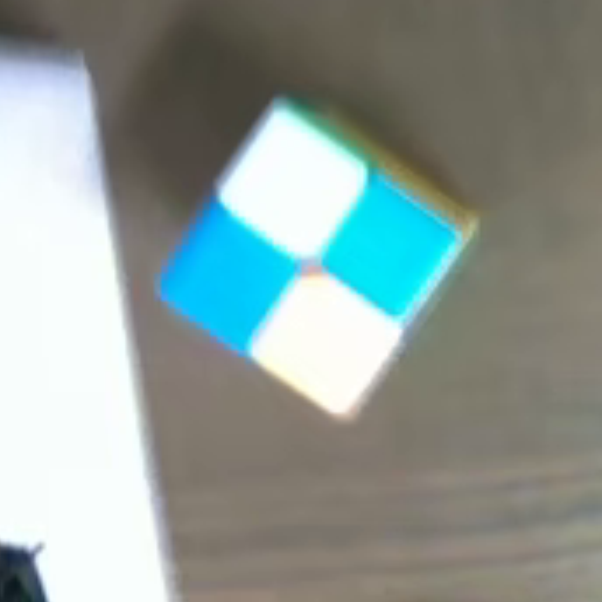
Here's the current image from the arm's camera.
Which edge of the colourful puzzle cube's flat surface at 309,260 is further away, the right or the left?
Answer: Left
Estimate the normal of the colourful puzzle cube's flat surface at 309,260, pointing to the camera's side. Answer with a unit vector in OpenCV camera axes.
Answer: x=-0.22, y=0.17, z=-0.96
